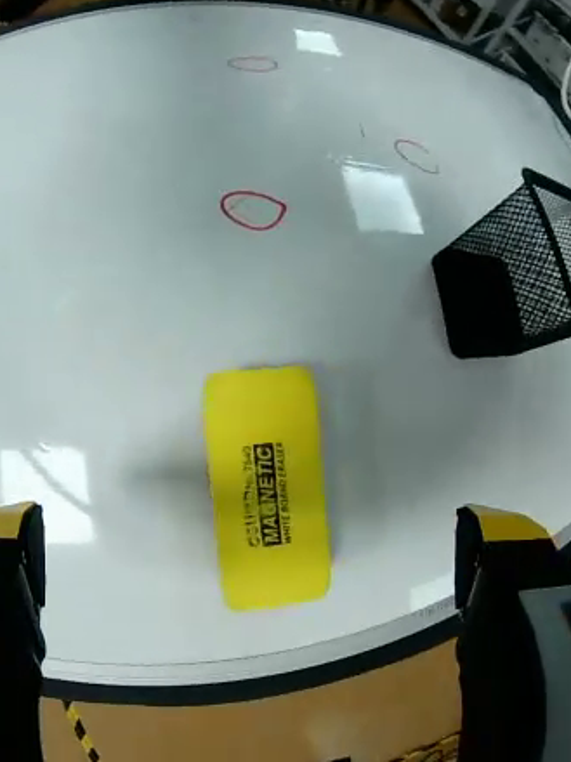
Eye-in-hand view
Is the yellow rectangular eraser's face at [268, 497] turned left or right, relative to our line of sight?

Right.

